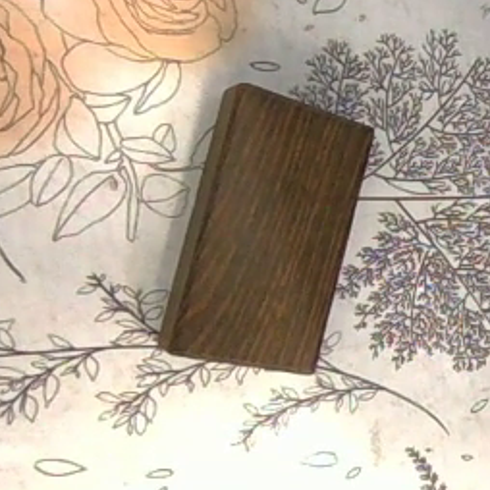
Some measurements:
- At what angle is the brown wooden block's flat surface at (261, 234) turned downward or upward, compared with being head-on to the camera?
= 1 degree downward.
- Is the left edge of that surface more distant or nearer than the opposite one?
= Nearer.
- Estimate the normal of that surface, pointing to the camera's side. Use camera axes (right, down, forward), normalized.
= x=0.20, y=0.04, z=-0.98
